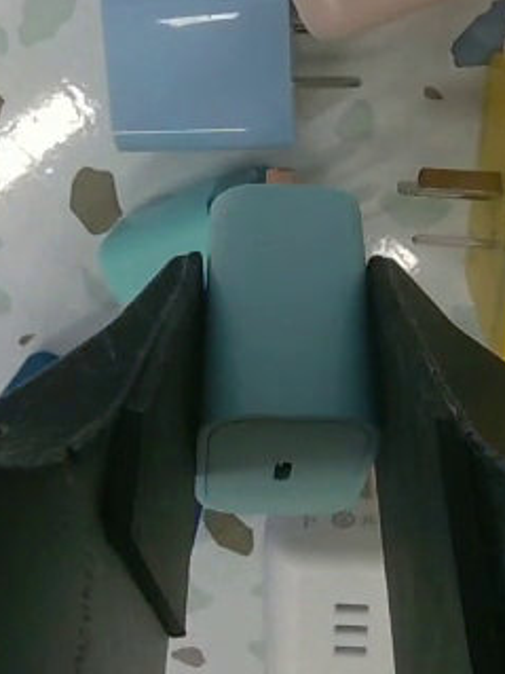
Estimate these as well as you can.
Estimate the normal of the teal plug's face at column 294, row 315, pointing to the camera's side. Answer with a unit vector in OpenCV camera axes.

[0.04, -0.50, -0.87]

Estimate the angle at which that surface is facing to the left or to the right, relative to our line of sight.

5 degrees right.

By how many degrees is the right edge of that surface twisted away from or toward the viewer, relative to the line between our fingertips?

5 degrees away.

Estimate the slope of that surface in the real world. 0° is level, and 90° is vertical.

59 degrees.

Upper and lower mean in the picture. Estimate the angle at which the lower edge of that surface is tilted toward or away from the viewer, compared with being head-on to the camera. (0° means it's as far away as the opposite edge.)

31 degrees toward.

